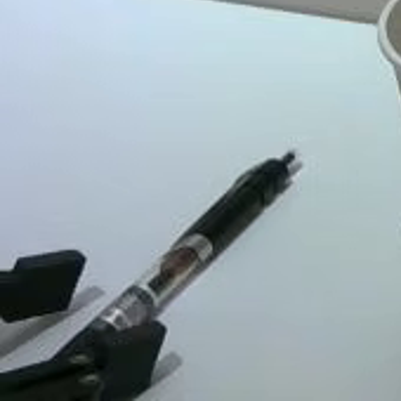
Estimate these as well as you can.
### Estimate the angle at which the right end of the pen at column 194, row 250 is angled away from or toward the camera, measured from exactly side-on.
34 degrees away

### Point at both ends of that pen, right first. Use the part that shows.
column 295, row 154 and column 71, row 365

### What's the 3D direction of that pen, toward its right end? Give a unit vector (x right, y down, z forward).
(0.60, -0.56, 0.57)

